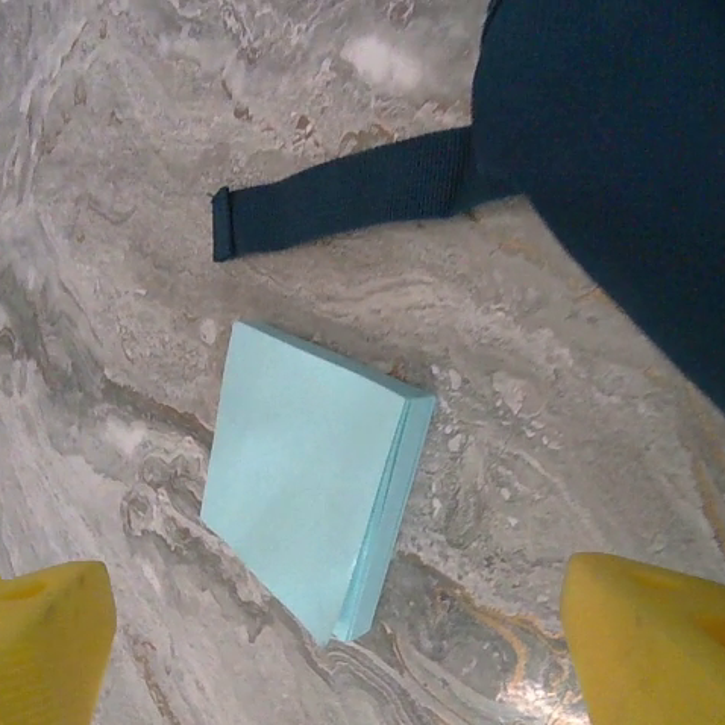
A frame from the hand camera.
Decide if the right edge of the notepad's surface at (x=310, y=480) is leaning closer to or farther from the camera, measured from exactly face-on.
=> Closer.
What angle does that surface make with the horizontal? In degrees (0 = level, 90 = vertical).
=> 3°.
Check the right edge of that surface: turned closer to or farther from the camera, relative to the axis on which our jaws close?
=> Closer.
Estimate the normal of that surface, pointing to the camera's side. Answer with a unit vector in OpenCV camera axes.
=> x=-0.67, y=0.00, z=-0.74
